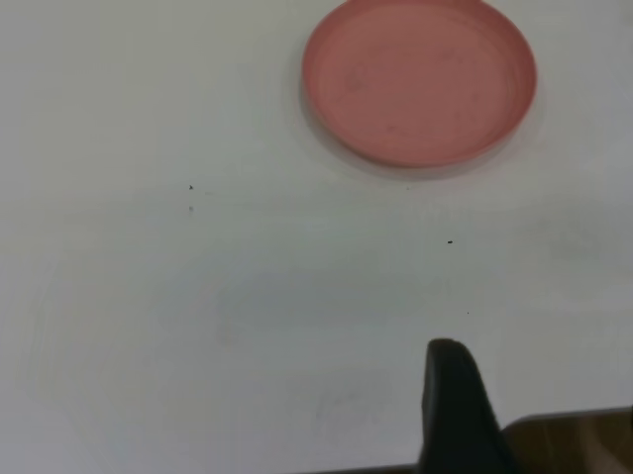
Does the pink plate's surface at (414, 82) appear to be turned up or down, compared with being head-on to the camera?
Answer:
Up.
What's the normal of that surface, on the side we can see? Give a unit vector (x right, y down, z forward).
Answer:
[-0.03, -0.43, -0.90]
